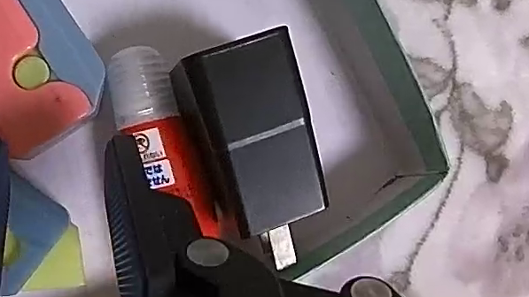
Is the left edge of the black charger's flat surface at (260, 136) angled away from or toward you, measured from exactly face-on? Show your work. Normal (right, down, forward): [0.26, 0.07, -0.96]
Result: Toward
